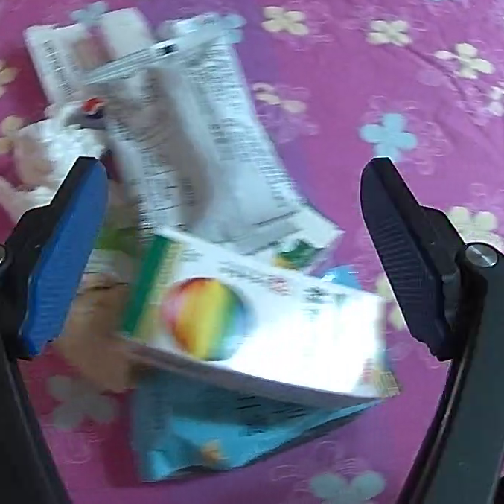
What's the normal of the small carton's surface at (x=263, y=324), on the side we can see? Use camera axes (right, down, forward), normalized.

x=0.36, y=-0.45, z=-0.82

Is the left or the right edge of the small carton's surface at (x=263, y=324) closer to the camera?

left

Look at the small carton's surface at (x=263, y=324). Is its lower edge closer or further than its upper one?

closer

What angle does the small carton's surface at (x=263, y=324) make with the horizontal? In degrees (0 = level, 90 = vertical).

19°

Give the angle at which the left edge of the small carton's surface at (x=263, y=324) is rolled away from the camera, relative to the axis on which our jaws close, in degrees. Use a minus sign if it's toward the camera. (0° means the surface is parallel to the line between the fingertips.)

-18

